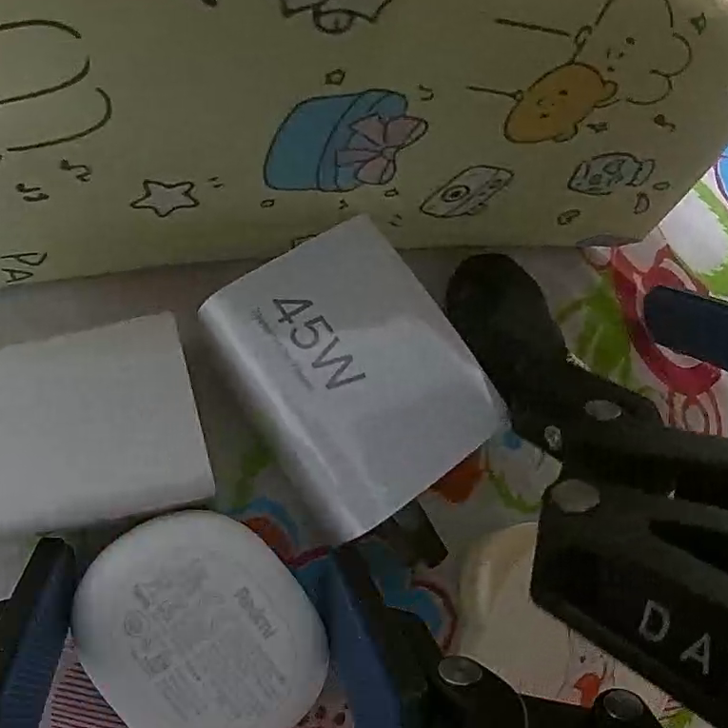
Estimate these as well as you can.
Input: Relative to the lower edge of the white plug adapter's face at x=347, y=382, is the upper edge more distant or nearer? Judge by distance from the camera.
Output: More distant.
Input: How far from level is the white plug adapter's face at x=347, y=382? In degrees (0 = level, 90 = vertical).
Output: 5°.
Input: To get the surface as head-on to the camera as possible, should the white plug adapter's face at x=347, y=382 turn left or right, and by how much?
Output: Turn it 11° left.
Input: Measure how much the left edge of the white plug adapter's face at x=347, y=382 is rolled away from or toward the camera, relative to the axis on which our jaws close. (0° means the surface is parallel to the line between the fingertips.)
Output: 5° away from the camera.
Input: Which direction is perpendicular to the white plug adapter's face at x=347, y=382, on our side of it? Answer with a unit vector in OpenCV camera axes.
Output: [0.21, -0.28, -0.94]
